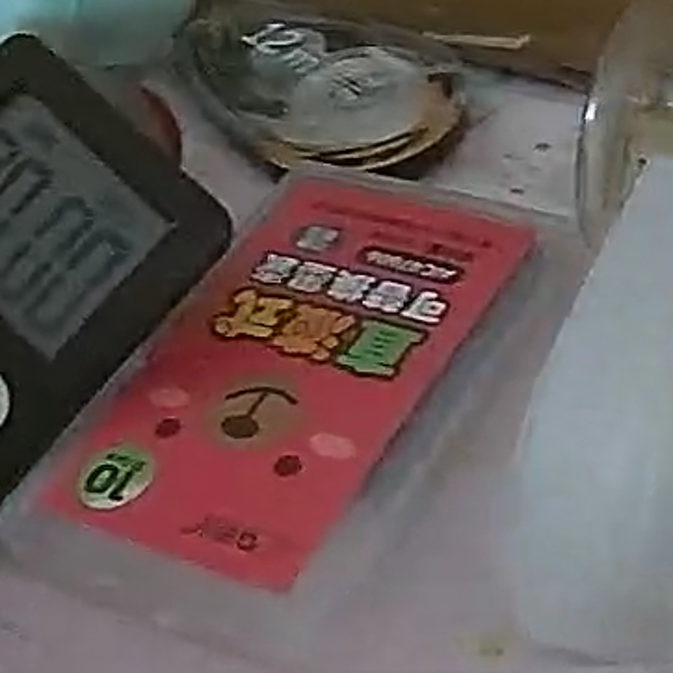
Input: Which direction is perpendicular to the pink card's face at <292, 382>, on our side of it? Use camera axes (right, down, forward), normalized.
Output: x=-0.19, y=-0.72, z=-0.67
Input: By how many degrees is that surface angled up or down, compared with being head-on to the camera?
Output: Up by 45°.
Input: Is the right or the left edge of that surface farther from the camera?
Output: Left.
